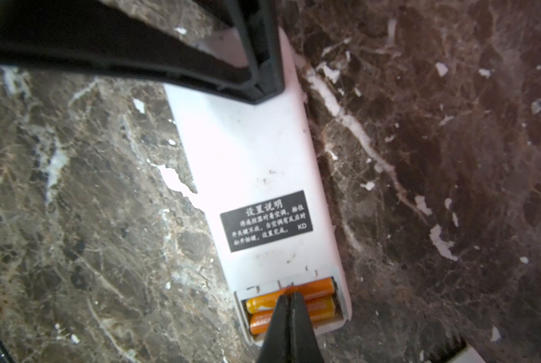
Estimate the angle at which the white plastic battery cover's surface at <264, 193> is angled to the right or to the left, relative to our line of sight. 8° left.
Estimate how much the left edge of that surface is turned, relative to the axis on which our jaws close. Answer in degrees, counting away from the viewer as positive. 2
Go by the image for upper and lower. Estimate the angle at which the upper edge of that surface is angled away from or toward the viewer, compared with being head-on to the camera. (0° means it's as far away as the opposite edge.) 9° toward.
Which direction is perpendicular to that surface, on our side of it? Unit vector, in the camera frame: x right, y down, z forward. [-0.10, 0.09, -0.99]
